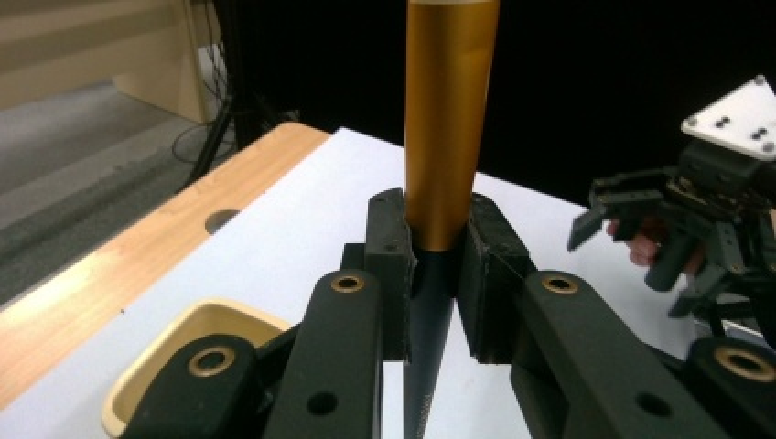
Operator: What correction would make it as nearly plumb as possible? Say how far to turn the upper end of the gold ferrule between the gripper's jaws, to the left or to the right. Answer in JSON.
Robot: {"turn": "right", "degrees": 8}
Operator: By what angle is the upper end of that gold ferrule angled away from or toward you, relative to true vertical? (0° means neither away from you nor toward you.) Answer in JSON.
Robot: {"direction": "away", "degrees": 5}
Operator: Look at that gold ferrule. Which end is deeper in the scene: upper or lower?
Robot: Lower
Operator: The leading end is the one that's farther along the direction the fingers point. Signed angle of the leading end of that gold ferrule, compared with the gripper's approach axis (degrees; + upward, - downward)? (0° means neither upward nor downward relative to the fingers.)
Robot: -72
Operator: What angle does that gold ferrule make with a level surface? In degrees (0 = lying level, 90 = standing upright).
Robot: 81 deg
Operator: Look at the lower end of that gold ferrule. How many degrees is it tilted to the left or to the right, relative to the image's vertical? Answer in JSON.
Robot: {"direction": "left", "degrees": 5}
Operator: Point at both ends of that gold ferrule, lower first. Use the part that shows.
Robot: (434, 250) and (454, 0)
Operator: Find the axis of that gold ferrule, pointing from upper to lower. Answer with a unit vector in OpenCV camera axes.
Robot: (0.00, 0.82, 0.57)
